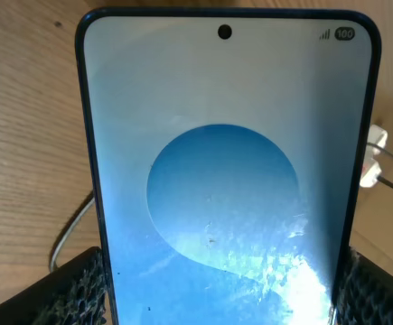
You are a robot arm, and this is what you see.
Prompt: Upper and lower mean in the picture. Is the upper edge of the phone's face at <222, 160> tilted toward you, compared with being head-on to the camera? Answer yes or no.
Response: yes

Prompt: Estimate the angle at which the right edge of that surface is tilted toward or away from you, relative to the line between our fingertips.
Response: 0 deg

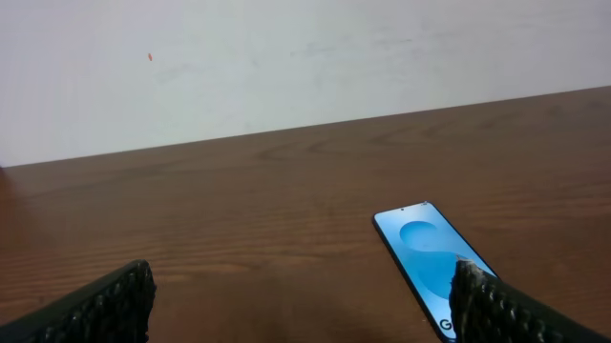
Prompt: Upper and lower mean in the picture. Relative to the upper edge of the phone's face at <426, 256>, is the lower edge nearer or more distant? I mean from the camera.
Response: nearer

